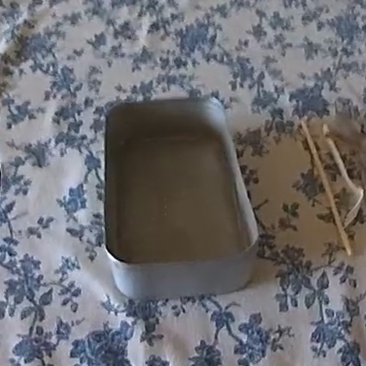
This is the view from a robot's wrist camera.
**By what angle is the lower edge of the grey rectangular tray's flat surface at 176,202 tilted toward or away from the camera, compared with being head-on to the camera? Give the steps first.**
Normal (right, down, forward): (-0.04, -0.68, -0.73)
Result: Toward the camera by 41 degrees

